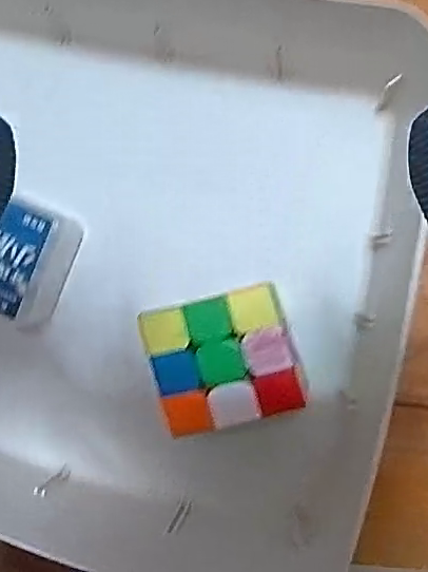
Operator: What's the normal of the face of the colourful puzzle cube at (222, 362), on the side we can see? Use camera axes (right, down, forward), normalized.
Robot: x=-0.14, y=-0.01, z=-0.99
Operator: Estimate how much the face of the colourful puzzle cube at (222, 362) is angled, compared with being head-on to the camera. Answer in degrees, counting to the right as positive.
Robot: -8
